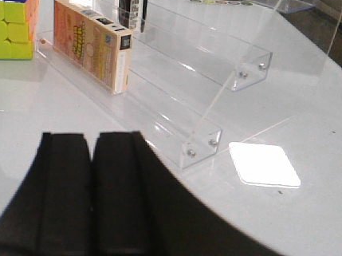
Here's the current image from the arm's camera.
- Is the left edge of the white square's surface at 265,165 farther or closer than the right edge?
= Closer.
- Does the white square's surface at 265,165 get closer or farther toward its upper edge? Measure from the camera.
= Farther.
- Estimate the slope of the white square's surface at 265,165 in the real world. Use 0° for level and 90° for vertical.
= 0°.
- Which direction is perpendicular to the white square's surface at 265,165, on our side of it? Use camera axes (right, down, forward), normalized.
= [0.15, -0.82, -0.56]
